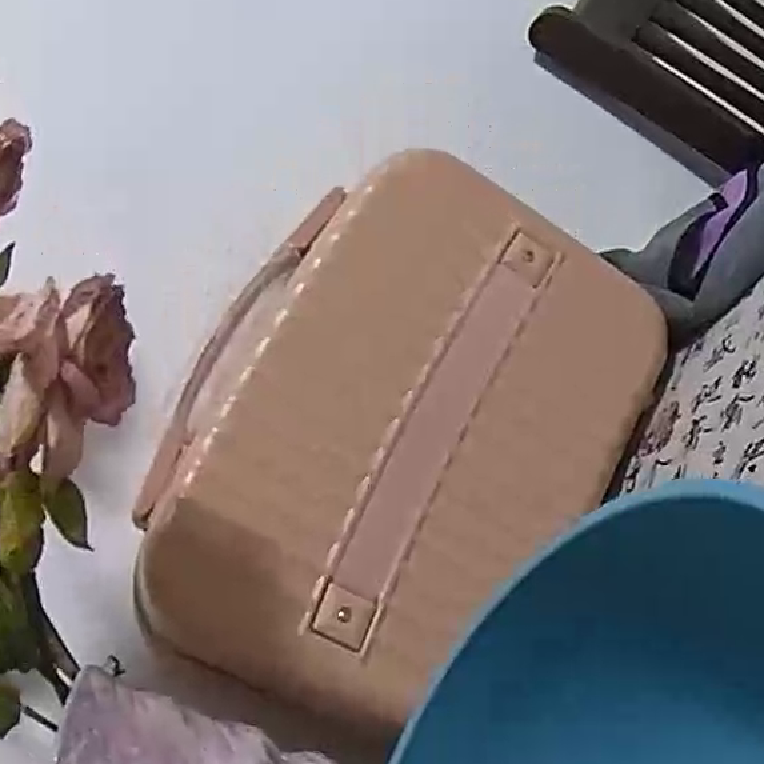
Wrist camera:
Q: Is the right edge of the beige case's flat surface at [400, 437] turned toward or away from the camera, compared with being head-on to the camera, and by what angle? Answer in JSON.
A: {"direction": "away", "degrees": 18}
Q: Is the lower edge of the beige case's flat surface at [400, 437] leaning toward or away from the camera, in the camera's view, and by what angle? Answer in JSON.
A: {"direction": "toward", "degrees": 19}
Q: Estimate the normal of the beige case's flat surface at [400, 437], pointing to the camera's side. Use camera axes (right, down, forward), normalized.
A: (0.28, -0.36, -0.89)
